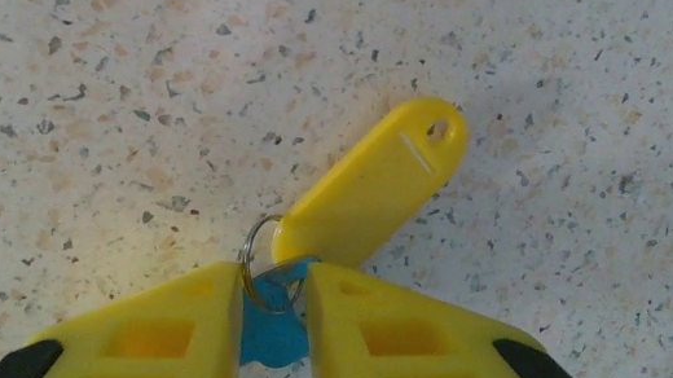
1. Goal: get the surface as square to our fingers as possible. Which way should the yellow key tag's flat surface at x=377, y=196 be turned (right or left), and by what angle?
turn it left by 16°
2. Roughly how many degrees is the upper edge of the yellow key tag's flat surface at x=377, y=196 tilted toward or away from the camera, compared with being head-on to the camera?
toward by 21°
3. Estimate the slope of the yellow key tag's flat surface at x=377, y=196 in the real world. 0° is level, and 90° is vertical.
3°
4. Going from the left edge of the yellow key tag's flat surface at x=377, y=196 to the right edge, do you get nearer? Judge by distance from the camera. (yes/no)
no
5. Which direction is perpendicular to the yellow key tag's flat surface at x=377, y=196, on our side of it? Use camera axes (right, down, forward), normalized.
[0.38, 0.31, -0.87]
